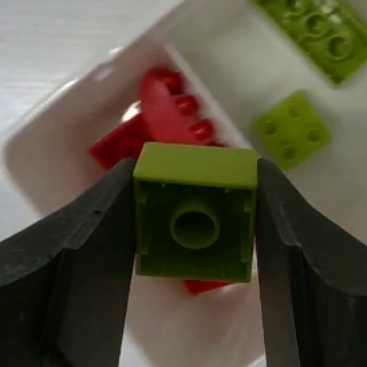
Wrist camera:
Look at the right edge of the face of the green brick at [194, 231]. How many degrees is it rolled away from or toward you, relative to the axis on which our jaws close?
3° toward.

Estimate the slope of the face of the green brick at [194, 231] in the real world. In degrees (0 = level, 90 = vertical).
17°.

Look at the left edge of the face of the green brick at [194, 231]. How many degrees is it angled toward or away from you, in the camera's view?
6° away.

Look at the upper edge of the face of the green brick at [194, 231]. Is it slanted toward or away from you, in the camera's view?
Toward.

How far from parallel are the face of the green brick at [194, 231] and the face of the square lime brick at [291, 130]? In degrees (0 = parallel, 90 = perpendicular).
20°.

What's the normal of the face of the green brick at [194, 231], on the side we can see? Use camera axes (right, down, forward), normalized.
(-0.11, 0.45, -0.89)

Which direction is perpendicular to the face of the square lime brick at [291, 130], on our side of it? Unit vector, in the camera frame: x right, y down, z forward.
(-0.13, 0.11, -0.99)

